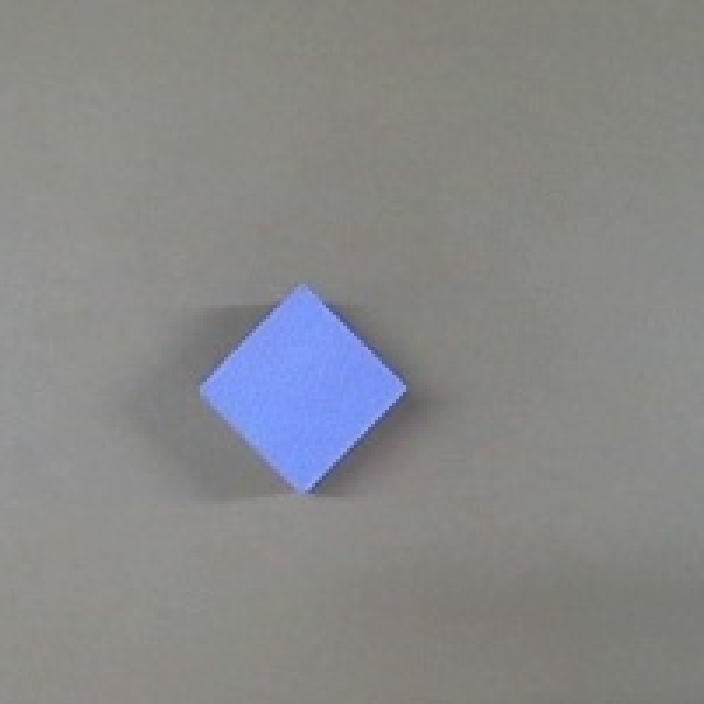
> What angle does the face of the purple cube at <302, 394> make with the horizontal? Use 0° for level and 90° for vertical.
4 deg.
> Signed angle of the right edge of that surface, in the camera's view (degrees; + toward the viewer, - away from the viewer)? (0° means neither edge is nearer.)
-5
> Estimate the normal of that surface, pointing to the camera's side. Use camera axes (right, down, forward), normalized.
(0.12, 0.00, -0.99)
